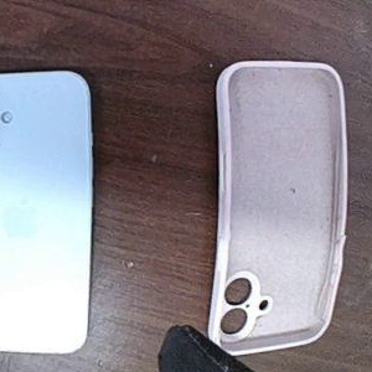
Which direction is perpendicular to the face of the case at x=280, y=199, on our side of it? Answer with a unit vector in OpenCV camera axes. x=0.25, y=0.10, z=-0.96
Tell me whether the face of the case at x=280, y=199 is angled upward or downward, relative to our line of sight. down
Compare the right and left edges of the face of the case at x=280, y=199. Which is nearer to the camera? left
